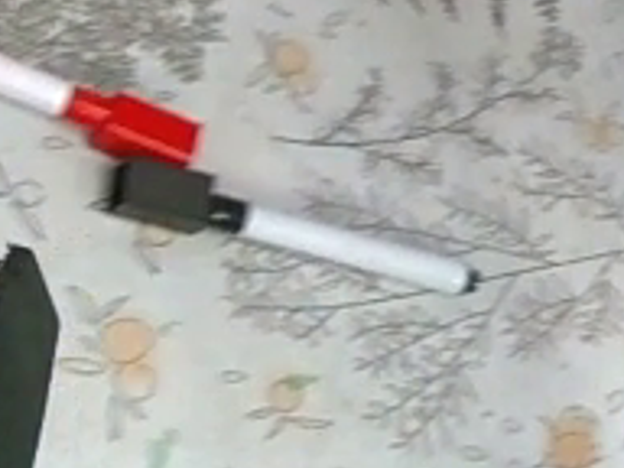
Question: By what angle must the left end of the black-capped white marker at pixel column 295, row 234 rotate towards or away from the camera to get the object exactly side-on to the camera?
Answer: turn it away from the camera by 26°

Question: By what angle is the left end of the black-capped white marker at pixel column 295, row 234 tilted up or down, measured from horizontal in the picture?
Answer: up by 16°

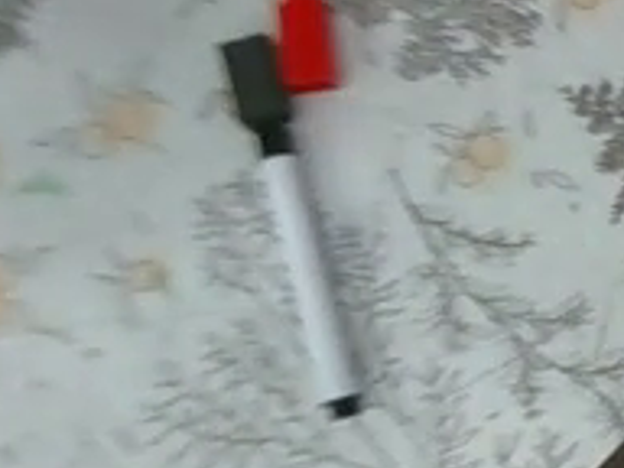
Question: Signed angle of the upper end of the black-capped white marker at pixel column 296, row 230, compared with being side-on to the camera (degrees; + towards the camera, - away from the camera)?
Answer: -12

